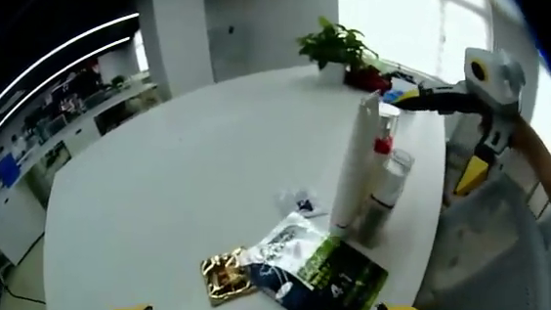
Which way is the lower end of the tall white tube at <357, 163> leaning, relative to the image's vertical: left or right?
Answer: left
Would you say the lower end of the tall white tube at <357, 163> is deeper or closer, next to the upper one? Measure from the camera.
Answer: deeper
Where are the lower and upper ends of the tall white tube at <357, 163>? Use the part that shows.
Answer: <336, 235> and <371, 90>
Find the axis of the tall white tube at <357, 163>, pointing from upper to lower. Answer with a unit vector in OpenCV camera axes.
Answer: x=0.03, y=0.85, z=0.52
